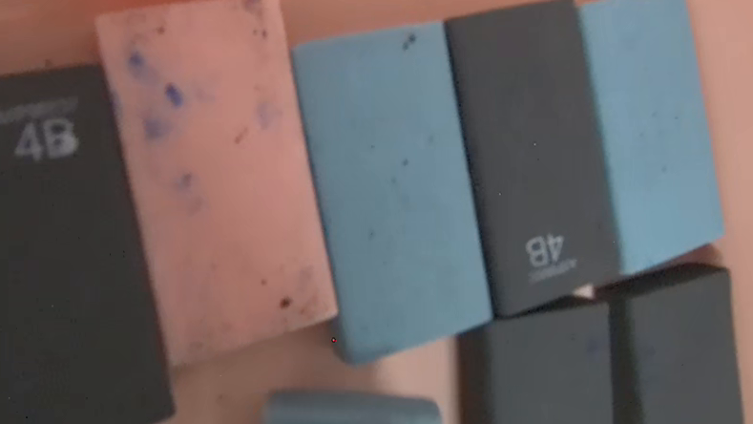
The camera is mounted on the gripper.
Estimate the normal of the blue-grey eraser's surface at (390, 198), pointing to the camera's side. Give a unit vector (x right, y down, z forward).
[0.37, 0.04, -0.93]
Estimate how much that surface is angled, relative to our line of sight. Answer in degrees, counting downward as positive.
1
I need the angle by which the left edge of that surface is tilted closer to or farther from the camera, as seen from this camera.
closer to the camera by 23 deg
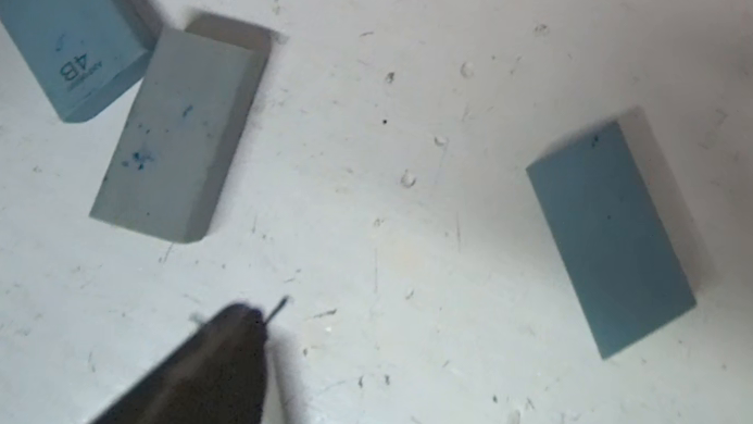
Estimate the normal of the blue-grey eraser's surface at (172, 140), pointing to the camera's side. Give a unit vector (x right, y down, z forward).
[-0.29, 0.04, -0.96]
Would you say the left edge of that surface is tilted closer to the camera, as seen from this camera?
nope
